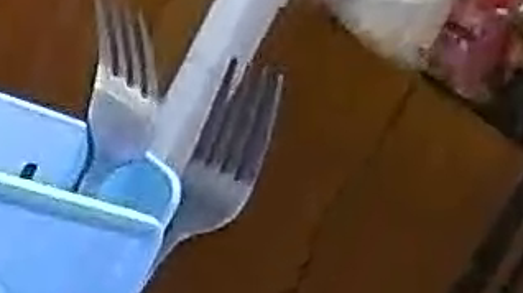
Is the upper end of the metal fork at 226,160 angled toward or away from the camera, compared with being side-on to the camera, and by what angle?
away by 3 deg
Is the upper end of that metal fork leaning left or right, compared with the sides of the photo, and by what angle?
right by 26 deg
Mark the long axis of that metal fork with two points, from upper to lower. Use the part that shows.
271,64 and 179,255
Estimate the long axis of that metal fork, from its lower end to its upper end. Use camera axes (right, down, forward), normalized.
[0.46, -0.88, 0.09]
